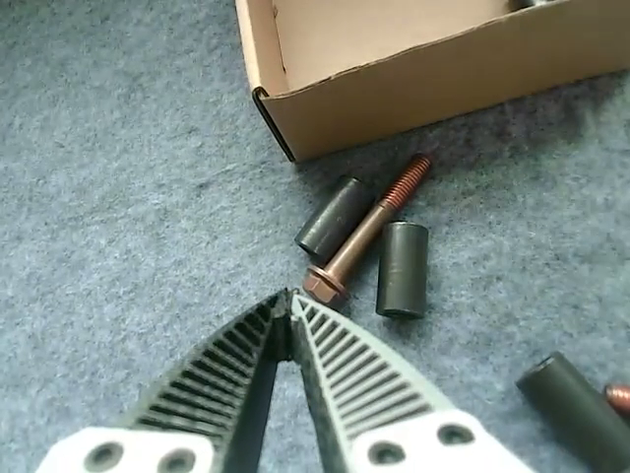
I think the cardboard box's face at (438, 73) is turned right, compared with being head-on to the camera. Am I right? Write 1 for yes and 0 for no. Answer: 1
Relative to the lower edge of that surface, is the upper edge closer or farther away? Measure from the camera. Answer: Closer.
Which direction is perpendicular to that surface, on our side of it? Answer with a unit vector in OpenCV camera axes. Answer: [0.18, 0.91, -0.37]
